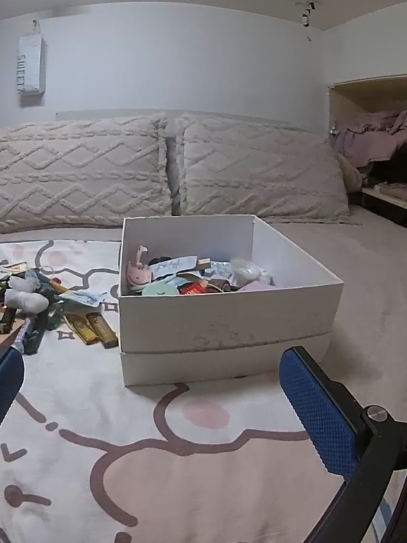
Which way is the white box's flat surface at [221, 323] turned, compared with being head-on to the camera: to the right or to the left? To the right.
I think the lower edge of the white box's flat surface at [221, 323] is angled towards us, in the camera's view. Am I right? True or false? False.
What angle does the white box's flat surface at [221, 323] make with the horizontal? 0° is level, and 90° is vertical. 88 degrees.
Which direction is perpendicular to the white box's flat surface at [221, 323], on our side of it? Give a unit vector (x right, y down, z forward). [0.21, 0.38, -0.90]
